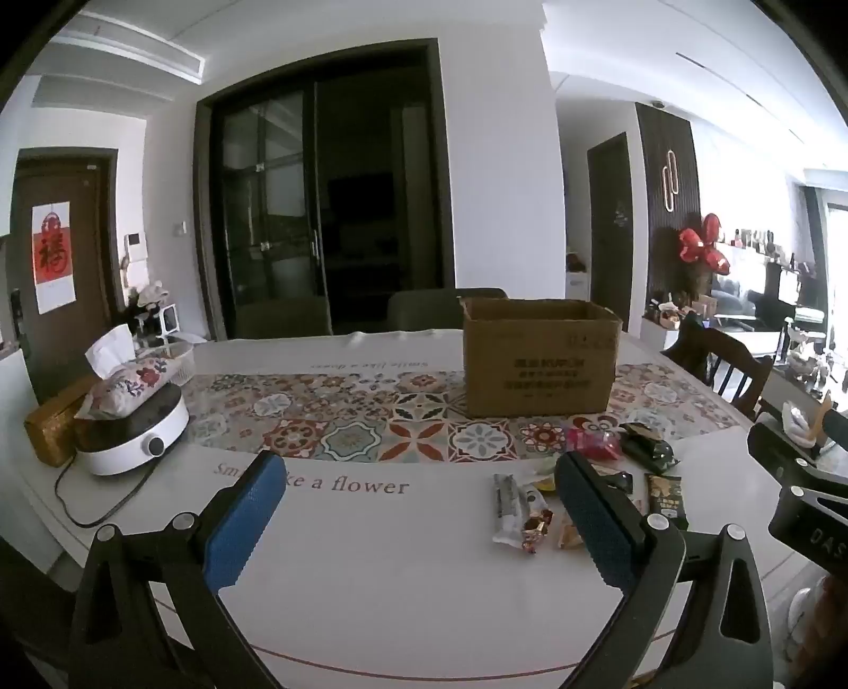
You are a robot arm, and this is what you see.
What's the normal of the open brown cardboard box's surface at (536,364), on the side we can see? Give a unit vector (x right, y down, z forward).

[-0.10, 0.34, -0.93]

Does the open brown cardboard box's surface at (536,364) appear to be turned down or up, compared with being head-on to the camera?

down

